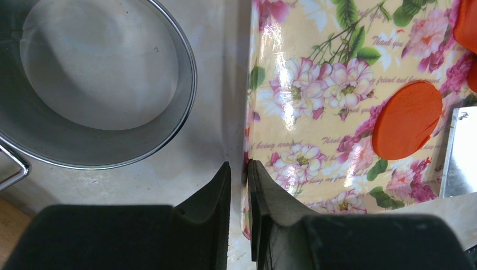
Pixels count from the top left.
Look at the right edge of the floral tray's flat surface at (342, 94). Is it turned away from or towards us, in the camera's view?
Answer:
Away
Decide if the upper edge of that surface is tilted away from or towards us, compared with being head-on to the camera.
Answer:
Towards
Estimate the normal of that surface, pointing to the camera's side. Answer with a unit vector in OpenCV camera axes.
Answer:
x=0.28, y=0.42, z=-0.86
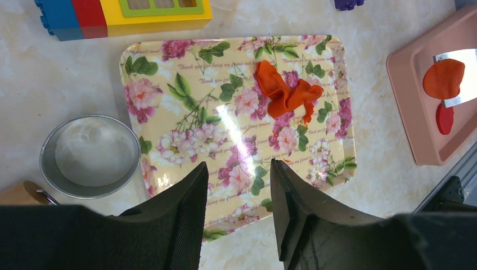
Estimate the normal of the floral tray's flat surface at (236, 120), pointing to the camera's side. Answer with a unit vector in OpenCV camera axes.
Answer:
x=0.44, y=0.03, z=-0.90
